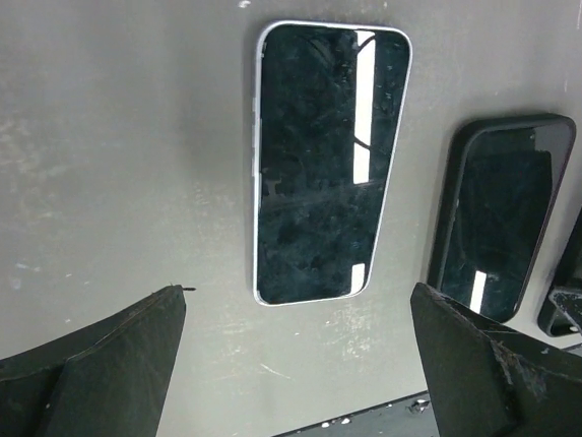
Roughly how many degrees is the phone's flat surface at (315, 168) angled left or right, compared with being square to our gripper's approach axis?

Right by 16 degrees

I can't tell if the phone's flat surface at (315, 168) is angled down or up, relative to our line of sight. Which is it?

Down

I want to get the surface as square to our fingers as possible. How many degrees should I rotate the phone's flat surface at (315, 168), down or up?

Turn it down by 19 degrees

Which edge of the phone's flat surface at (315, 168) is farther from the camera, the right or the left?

Right

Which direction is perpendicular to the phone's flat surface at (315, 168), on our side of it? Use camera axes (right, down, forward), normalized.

x=0.24, y=0.44, z=-0.87

